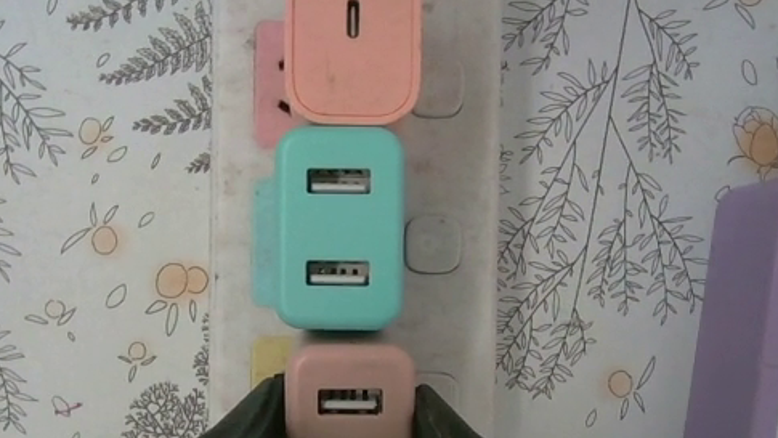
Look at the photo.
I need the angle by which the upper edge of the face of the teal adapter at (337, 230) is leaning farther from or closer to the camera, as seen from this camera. 6° farther.
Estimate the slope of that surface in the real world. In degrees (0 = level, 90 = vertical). 0°.
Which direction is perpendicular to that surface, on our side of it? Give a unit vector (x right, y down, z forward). (0.09, -0.12, -0.99)
